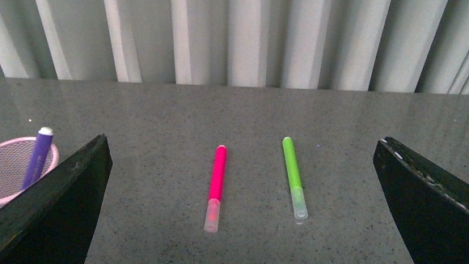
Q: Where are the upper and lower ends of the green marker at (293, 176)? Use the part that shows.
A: (286, 137) and (301, 218)
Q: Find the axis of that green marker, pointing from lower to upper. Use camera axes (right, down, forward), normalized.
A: (0.02, -0.65, 0.76)
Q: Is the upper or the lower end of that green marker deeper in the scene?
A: upper
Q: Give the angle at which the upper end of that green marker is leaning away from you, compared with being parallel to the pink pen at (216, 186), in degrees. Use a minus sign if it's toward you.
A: 1
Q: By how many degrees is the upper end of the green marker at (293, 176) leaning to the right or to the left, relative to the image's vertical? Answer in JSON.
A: {"direction": "left", "degrees": 11}
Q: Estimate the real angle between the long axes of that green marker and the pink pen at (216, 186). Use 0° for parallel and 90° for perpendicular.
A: 4 degrees
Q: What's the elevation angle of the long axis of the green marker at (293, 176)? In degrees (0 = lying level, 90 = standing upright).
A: 1 degree
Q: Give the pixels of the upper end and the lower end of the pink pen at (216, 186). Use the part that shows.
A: (222, 145) and (210, 232)
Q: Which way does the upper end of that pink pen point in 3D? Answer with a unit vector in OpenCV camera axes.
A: (0.07, -0.68, 0.73)
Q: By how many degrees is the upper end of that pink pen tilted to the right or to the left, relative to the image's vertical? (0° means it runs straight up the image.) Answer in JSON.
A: {"direction": "right", "degrees": 8}
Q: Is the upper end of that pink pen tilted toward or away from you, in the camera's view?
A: away
